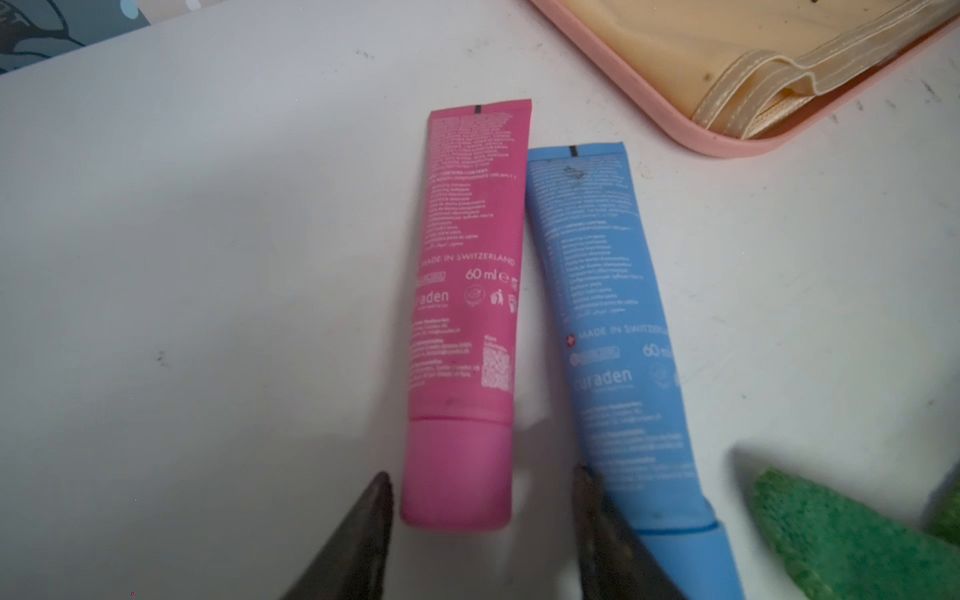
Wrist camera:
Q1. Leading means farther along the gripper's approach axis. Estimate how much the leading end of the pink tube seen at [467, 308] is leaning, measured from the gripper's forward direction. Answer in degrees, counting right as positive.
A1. 2

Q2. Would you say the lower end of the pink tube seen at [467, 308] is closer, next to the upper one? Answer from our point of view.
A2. Yes

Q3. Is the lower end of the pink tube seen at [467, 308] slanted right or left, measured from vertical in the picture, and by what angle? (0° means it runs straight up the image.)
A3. 2° left

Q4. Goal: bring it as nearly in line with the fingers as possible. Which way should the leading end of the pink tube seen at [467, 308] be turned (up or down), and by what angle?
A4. Turn it 33° down

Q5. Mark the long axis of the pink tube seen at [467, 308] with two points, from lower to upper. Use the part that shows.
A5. [458, 531] and [476, 96]

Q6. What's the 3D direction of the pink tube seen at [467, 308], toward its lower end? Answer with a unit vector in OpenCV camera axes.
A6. x=-0.02, y=0.87, z=-0.48

